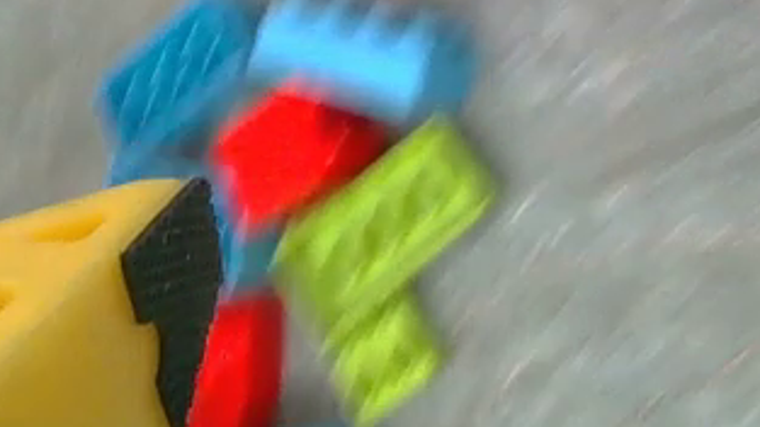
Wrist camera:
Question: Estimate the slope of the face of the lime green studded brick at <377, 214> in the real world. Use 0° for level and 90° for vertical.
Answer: 10°.

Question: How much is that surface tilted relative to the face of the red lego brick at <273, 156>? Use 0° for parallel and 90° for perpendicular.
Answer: 9°.

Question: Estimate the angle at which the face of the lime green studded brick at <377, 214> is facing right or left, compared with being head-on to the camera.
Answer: Left by 24°.

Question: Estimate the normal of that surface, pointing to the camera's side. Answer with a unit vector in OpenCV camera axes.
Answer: x=-0.40, y=0.12, z=-0.91

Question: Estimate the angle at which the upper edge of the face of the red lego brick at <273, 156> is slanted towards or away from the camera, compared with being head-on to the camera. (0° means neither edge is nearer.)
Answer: Towards by 4°.

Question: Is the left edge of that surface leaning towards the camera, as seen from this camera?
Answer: No.

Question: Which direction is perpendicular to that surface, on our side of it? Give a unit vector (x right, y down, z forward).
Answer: x=-0.53, y=0.12, z=-0.84

